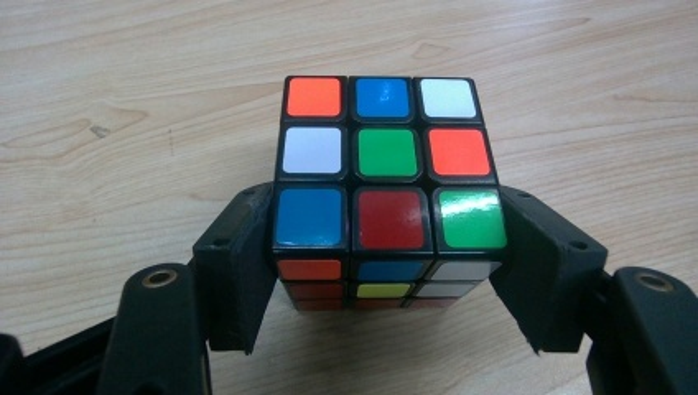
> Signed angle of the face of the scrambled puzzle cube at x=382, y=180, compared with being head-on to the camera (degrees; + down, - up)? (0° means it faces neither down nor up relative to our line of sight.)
-30
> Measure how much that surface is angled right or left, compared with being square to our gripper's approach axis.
4 deg right
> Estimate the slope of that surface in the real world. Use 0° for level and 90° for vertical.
2 deg
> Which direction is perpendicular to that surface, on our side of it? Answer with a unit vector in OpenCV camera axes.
(0.05, -0.45, -0.89)
